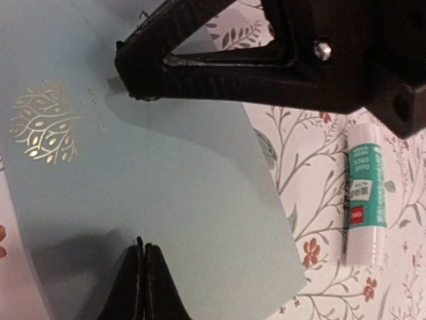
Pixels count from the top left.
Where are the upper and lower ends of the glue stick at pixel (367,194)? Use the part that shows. (363,124) and (363,265)
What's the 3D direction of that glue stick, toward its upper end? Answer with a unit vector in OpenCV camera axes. (0.16, -0.92, 0.35)
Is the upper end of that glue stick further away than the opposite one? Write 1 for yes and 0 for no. 1
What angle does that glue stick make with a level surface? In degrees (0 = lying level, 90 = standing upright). 1 degree
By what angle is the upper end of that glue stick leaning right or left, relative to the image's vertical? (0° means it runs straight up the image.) 0 degrees
